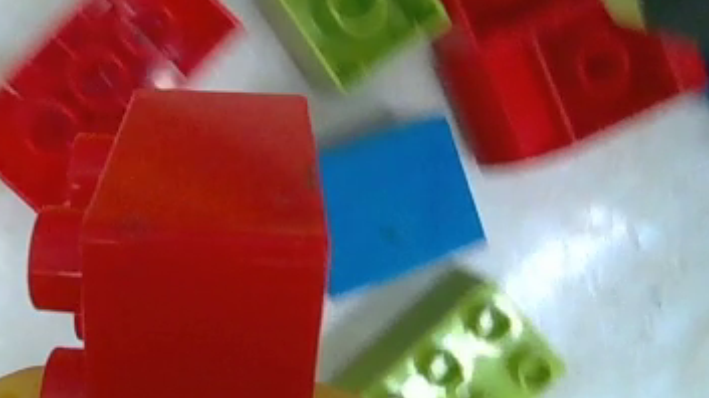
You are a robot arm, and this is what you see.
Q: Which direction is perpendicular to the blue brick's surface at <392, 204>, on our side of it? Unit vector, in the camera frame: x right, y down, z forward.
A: [0.30, 0.12, -0.95]
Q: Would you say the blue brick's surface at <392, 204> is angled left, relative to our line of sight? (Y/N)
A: N
